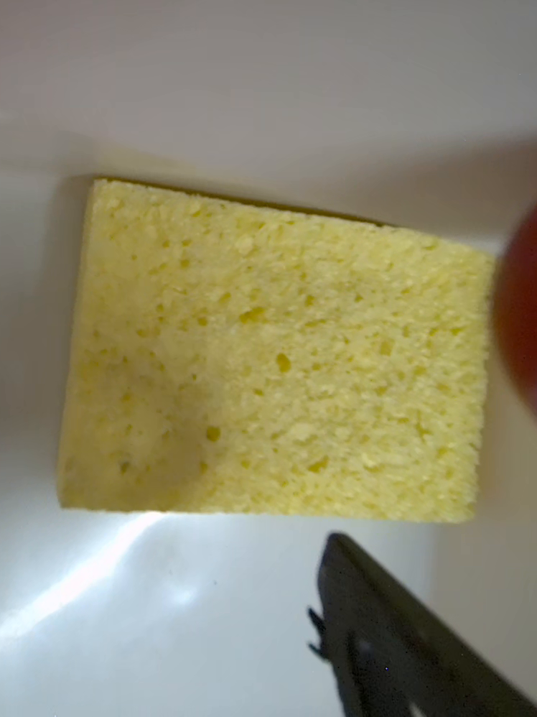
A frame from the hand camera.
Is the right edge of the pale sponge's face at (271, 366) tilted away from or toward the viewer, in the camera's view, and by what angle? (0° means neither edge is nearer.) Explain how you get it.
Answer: Normal (right, down, forward): x=0.47, y=0.12, z=-0.87
Result: Away by 29°
